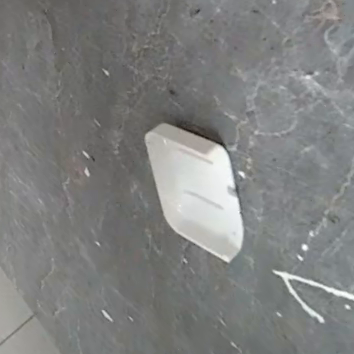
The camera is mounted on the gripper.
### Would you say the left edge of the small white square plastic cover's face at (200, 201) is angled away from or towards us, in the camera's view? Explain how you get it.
Normal (right, down, forward): x=-0.41, y=0.64, z=-0.65
Result: Away from us

